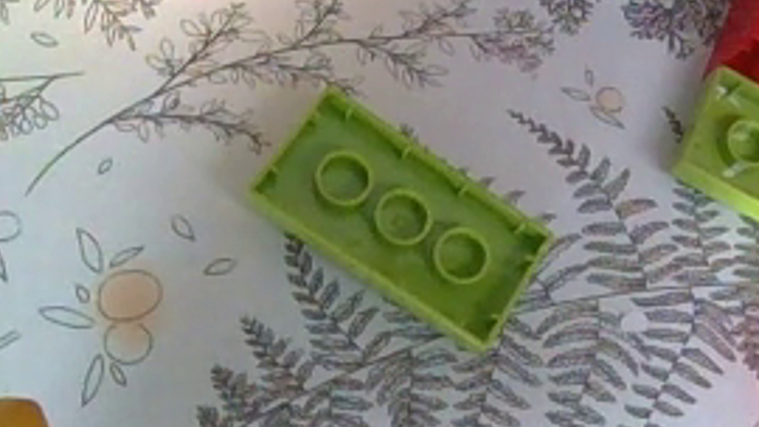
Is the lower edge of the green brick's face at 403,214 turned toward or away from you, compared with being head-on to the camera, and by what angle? toward by 16 degrees
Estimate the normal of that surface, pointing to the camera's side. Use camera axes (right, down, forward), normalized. x=0.15, y=-0.28, z=-0.95
